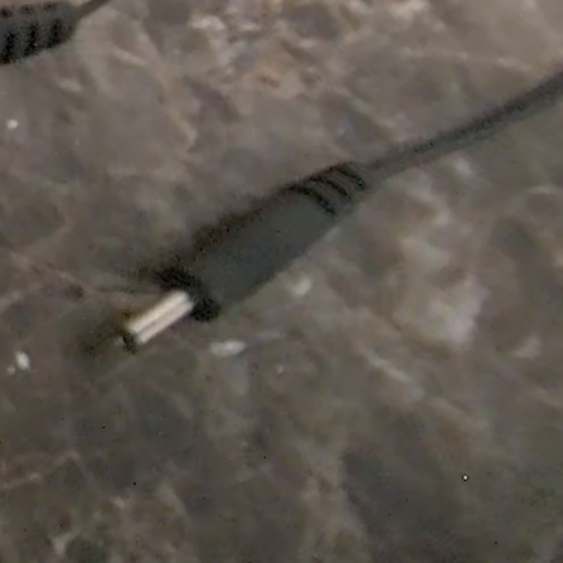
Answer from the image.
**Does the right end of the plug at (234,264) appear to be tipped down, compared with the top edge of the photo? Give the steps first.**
Ends: right (363,170); left (123,345)
Result: No.

